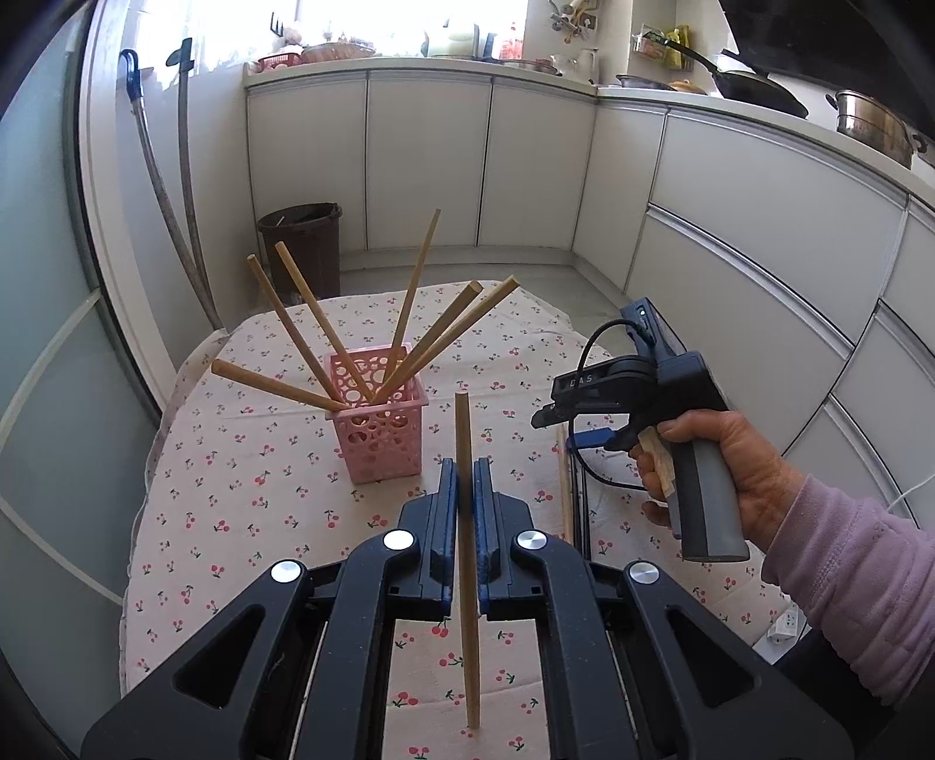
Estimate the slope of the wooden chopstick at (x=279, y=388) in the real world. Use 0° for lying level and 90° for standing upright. 51 degrees
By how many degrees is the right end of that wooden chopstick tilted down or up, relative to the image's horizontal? down by 19 degrees
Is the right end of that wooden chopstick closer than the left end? nope
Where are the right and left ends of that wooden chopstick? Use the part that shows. (x=349, y=410) and (x=211, y=364)
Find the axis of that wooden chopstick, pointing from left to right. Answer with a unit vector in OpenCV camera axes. (0.23, 0.23, 0.95)
